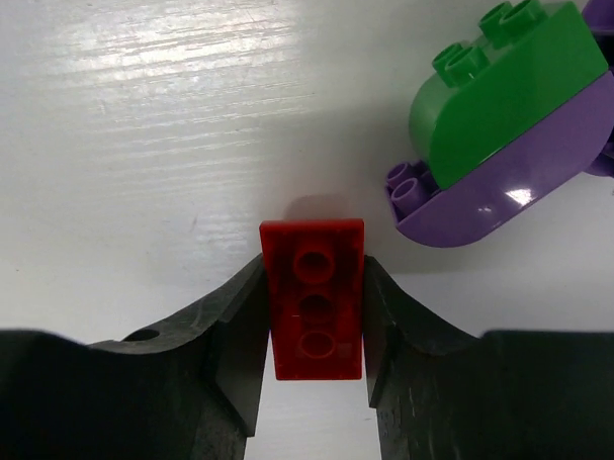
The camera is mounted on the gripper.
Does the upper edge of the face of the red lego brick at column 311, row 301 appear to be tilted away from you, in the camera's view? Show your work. Normal (right, down, forward): (-0.05, 0.35, -0.93)
Result: Nope
